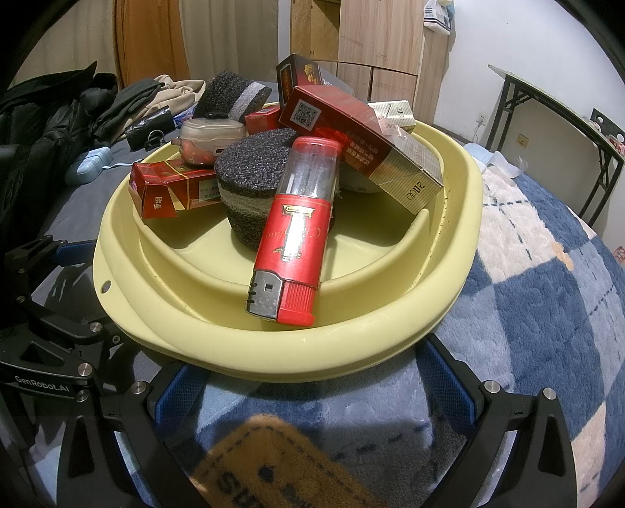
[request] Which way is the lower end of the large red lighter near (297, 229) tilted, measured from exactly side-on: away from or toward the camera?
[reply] toward the camera
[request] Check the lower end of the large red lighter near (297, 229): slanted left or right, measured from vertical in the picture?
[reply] left
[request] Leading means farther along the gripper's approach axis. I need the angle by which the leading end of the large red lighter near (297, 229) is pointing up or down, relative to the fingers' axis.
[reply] up by 58°
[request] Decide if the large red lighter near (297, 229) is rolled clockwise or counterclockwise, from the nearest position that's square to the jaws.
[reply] clockwise
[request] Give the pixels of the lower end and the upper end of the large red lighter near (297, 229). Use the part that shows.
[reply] (276, 322) and (320, 137)
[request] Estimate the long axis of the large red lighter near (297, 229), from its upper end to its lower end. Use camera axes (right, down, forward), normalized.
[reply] (-0.18, 0.92, -0.34)
